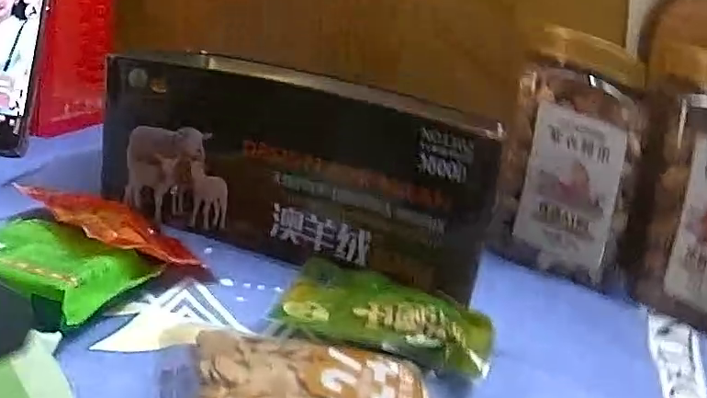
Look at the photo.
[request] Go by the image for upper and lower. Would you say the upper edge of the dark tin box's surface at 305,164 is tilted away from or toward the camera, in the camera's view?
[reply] toward the camera
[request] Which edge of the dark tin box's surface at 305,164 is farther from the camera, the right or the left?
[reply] the left edge
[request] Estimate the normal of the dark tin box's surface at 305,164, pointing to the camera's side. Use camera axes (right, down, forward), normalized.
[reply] [-0.24, 0.17, -0.96]
